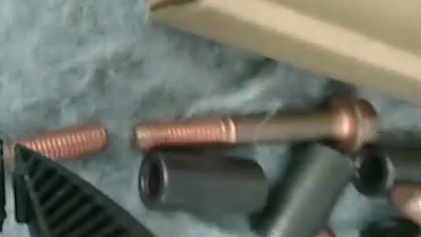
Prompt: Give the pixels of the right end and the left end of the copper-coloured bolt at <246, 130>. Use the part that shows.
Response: <377, 121> and <134, 137>

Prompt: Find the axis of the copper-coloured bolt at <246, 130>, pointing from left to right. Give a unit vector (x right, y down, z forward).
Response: [0.94, -0.07, 0.34]

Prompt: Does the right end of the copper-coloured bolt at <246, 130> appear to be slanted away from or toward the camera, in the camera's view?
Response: Away from the camera

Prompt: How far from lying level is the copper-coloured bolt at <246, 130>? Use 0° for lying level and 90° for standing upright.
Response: 5°

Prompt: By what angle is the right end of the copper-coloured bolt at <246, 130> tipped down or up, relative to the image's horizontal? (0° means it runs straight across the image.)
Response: Up by 4°

